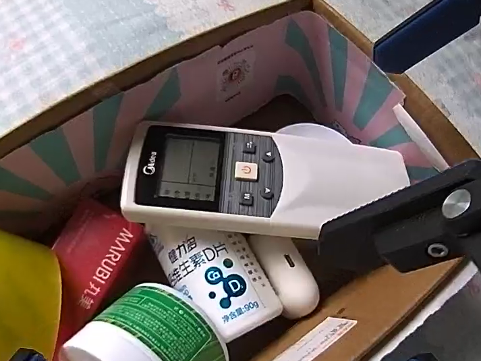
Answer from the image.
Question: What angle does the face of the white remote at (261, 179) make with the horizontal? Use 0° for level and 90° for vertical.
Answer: 3 degrees.

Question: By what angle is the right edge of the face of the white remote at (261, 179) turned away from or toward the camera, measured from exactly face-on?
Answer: Away from the camera by 9 degrees.

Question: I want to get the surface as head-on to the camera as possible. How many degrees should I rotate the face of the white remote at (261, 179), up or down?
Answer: Turn it down by 24 degrees.

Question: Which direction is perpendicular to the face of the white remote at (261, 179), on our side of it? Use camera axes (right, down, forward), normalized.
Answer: [0.09, -0.39, -0.92]

